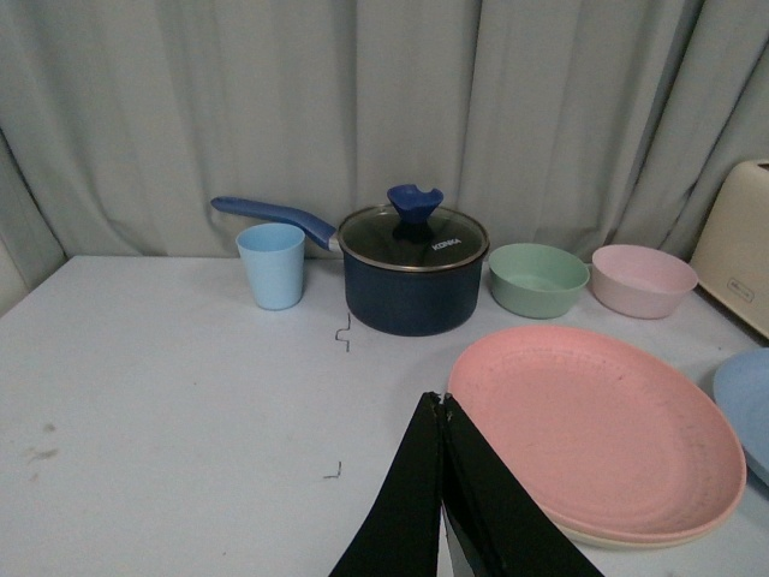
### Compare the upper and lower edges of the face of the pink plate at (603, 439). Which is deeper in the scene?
upper

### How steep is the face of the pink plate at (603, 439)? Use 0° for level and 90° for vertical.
1°

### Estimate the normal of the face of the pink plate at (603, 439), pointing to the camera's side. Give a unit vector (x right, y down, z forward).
[0.00, -0.86, -0.52]

